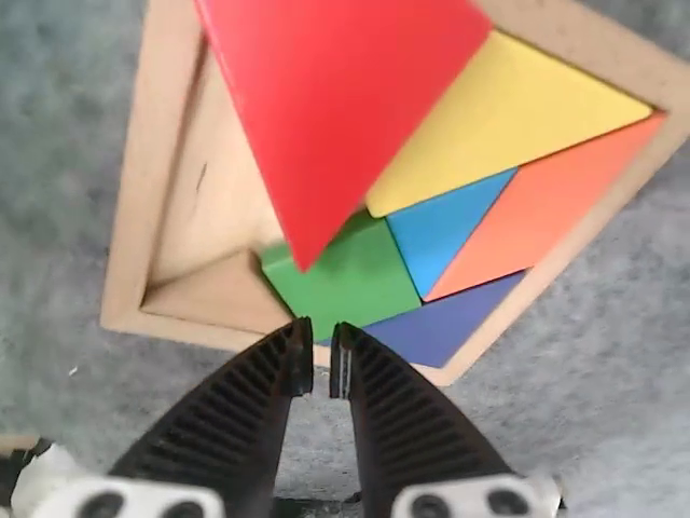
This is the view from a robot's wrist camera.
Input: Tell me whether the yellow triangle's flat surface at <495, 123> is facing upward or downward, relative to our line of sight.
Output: Down
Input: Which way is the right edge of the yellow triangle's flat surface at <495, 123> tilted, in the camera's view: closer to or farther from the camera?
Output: Farther
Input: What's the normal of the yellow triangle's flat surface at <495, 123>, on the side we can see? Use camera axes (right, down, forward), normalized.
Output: [0.09, 0.67, -0.74]
